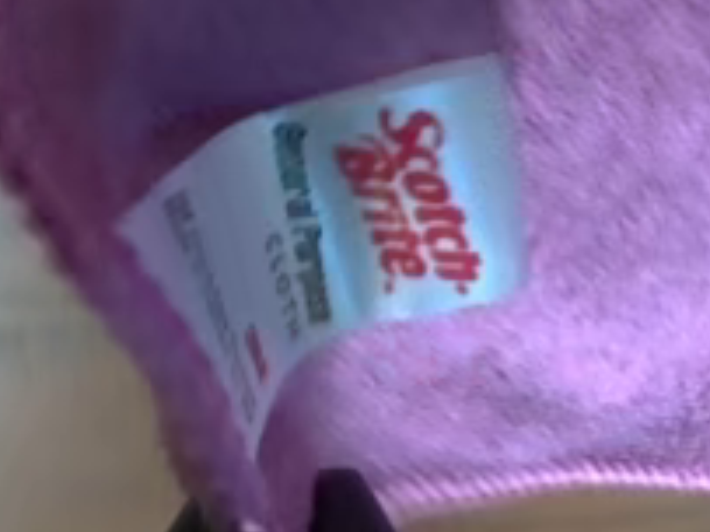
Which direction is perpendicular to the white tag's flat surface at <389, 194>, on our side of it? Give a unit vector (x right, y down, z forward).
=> (0.30, 0.67, -0.68)
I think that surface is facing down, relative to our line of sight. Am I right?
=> yes
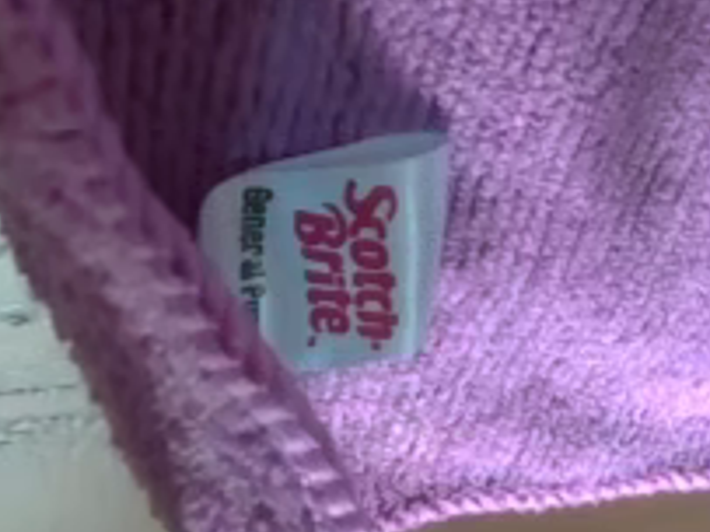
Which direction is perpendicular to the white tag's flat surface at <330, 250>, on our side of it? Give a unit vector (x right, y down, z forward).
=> (0.29, 0.67, -0.68)
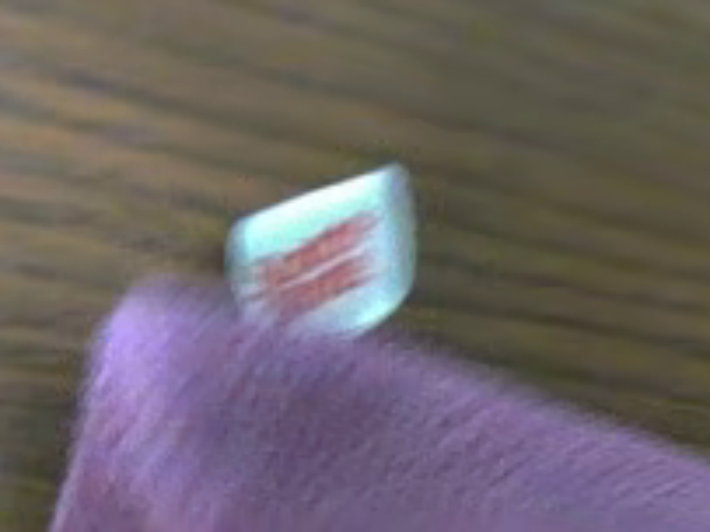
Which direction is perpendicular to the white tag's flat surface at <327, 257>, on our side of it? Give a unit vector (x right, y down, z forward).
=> (0.15, -0.23, -0.96)
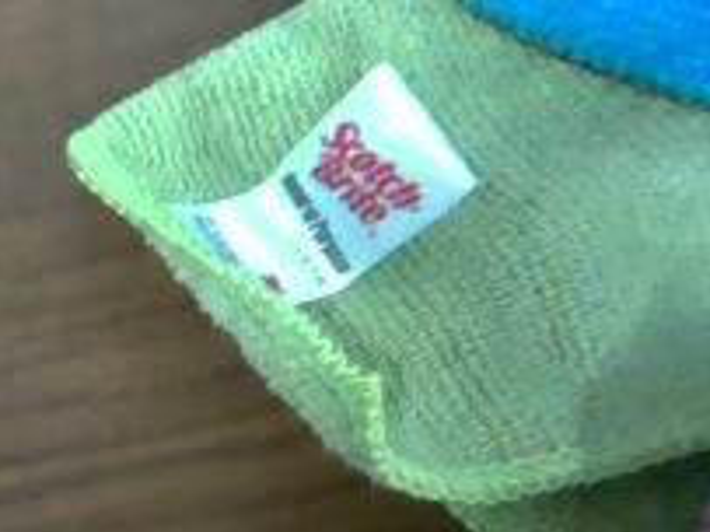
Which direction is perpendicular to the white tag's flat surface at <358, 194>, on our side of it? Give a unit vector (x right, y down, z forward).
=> (-0.37, -0.16, -0.92)
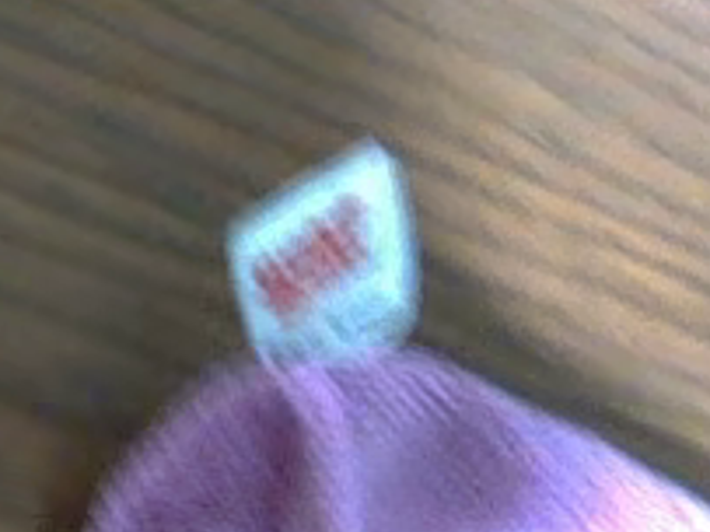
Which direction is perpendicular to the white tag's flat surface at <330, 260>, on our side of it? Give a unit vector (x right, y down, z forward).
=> (0.64, -0.08, -0.76)
